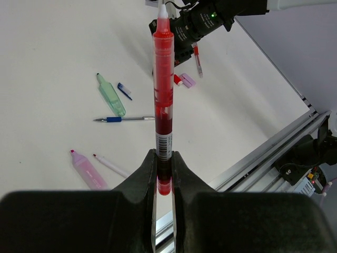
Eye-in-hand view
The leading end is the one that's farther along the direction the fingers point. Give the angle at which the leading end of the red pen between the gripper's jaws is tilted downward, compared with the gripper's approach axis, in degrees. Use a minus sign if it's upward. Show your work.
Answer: Ends: upper (163, 4); lower (164, 194)
Axis, lower to upper (right, down, forward): (0.01, -0.84, -0.54)
Fingers: (0.01, -0.76, 0.66)
Result: -74
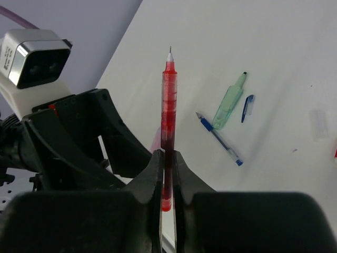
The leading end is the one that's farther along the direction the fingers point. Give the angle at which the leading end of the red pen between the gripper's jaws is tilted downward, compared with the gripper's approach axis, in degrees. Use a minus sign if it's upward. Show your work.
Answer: Ends: upper (170, 46); lower (167, 211)
Axis, lower to upper (right, down, forward): (0.02, -0.97, -0.25)
Fingers: (0.00, -0.76, 0.65)
Result: -55
